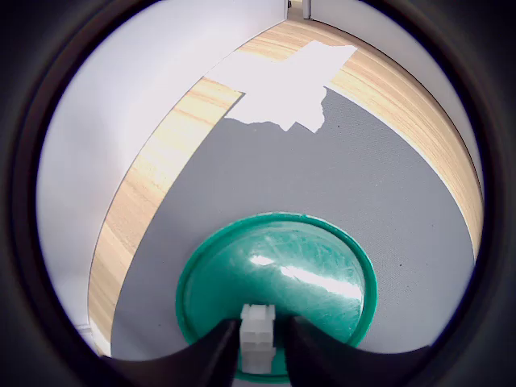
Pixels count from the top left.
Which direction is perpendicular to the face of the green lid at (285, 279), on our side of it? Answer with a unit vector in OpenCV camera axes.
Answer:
x=-0.07, y=-0.21, z=-0.97
